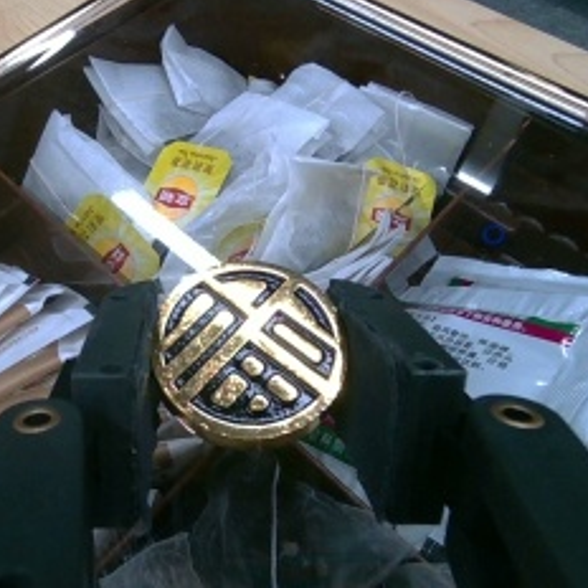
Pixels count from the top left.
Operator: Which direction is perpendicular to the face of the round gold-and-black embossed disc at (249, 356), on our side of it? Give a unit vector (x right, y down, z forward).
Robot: (0.05, -0.56, -0.83)
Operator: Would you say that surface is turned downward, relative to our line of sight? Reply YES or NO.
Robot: NO
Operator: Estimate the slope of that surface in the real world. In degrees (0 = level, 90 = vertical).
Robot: 7 degrees
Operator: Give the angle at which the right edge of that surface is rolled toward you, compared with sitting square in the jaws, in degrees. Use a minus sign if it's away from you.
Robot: 6
